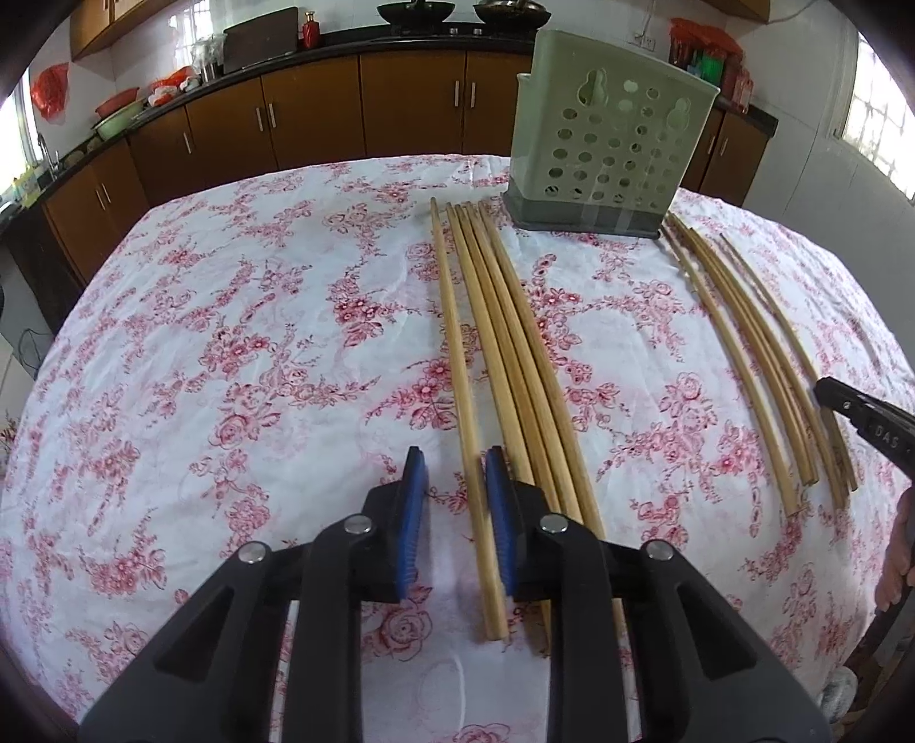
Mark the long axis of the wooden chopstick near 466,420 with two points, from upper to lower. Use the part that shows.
433,198 and 497,639

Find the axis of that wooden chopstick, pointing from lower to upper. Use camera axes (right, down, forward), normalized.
[-0.12, -0.82, 0.56]

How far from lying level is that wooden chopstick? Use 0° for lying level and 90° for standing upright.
1°

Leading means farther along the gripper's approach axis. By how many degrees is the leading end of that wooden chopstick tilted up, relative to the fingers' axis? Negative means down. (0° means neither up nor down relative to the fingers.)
40

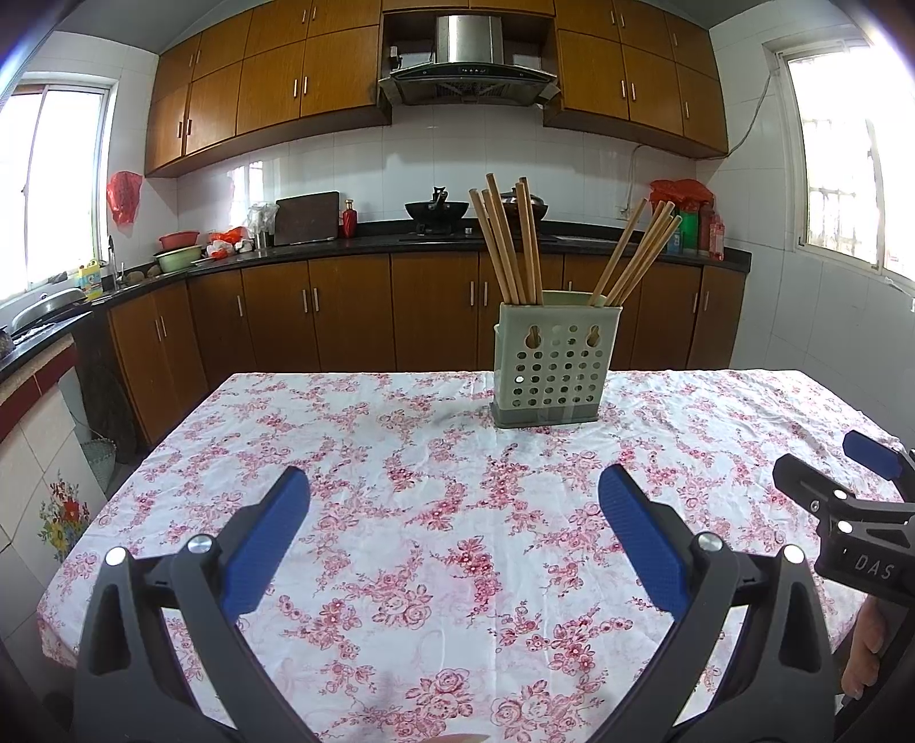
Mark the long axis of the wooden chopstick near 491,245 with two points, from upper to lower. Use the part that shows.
473,188 and 508,303

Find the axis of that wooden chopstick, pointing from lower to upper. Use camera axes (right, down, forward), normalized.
[-0.31, -0.66, -0.69]

